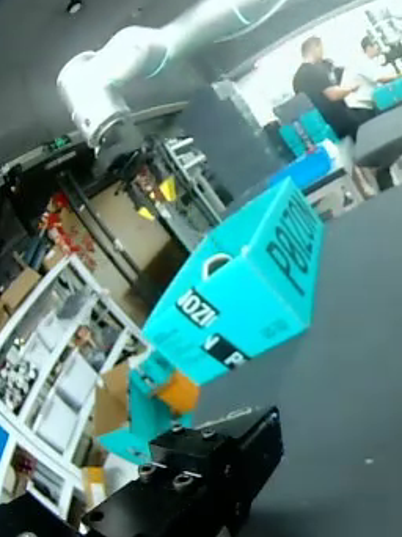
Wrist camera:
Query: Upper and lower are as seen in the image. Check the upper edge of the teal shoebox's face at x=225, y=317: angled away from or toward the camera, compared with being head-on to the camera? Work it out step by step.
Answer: Normal (right, down, forward): (-0.36, 0.51, -0.78)
Result: toward the camera
